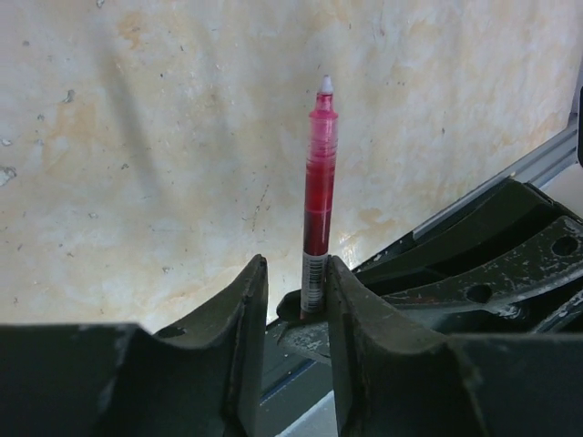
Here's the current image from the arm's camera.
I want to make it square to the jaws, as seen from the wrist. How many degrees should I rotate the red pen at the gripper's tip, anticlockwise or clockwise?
Turn it 3 degrees anticlockwise.

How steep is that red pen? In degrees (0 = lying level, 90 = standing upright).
7 degrees.

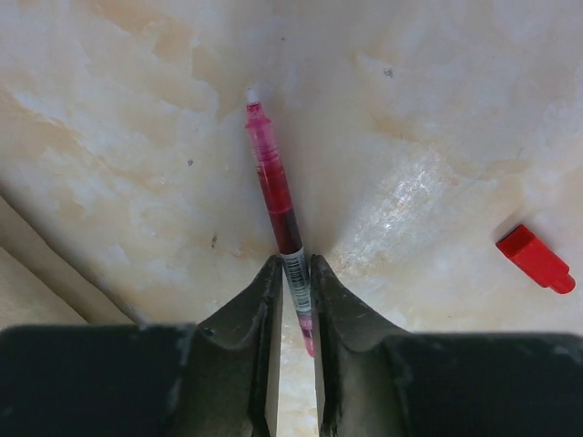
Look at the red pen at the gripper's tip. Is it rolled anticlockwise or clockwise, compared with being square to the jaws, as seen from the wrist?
Anticlockwise.

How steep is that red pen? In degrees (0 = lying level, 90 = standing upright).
0 degrees.

